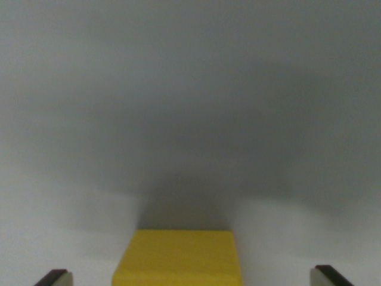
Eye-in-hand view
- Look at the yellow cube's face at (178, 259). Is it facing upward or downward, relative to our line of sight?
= up
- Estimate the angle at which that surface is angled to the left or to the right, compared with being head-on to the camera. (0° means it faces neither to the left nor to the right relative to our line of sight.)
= 3° right
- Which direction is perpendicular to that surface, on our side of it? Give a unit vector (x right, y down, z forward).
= x=0.03, y=-0.99, z=-0.11
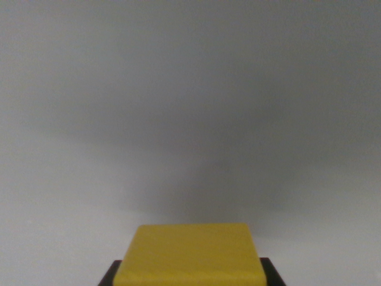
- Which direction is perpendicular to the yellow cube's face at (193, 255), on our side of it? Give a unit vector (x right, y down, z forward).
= x=-0.01, y=-0.97, z=-0.22
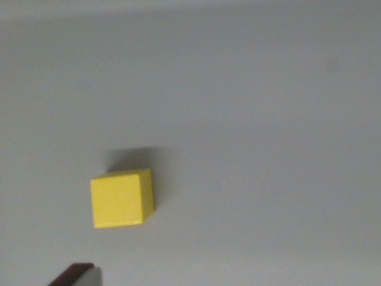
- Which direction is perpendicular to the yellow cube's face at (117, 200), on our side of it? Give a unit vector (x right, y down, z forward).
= x=-0.09, y=0.06, z=-0.99
